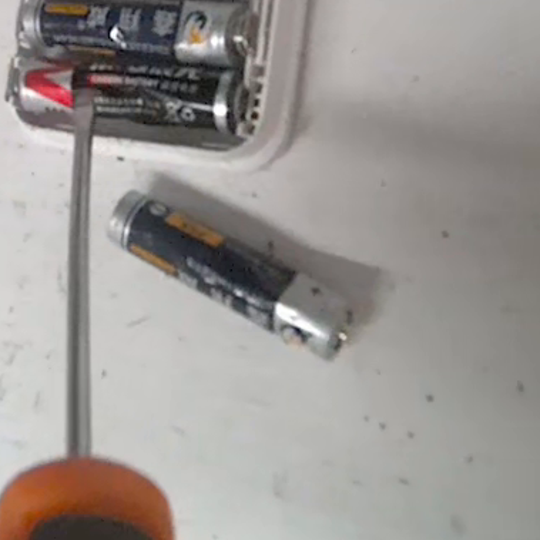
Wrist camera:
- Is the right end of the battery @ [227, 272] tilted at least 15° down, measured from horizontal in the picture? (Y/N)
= Y
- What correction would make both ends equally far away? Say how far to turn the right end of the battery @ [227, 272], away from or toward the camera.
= turn it 20° away from the camera
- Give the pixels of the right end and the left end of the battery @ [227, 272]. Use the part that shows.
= [347, 336] and [113, 211]
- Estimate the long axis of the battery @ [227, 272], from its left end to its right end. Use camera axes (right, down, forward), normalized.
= [0.86, 0.41, -0.29]
